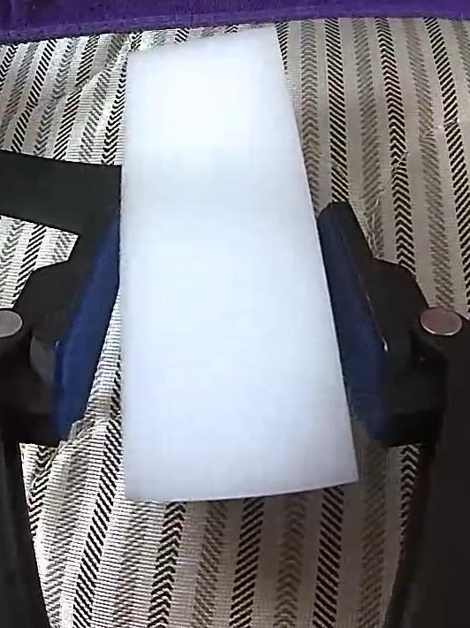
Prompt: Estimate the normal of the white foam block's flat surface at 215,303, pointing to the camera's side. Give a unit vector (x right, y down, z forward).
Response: (-0.11, -0.25, -0.96)

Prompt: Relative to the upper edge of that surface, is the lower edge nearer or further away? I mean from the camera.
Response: Nearer

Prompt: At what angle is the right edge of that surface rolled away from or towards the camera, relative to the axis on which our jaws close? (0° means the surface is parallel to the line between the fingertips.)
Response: Towards the camera by 8 degrees

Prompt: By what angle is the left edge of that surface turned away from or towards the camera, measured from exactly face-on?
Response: Away from the camera by 8 degrees

